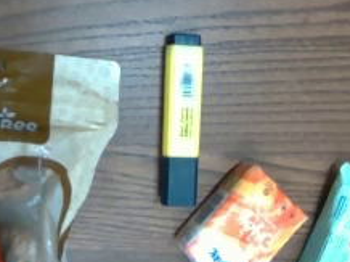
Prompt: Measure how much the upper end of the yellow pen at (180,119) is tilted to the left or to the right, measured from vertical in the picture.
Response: 2 degrees right.

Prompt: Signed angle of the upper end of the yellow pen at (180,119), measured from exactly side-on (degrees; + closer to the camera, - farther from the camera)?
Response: 2

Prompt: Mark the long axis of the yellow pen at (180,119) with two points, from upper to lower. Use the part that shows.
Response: (183,33) and (177,207)

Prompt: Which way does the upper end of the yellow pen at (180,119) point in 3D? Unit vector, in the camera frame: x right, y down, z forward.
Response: (0.04, -1.00, -0.06)

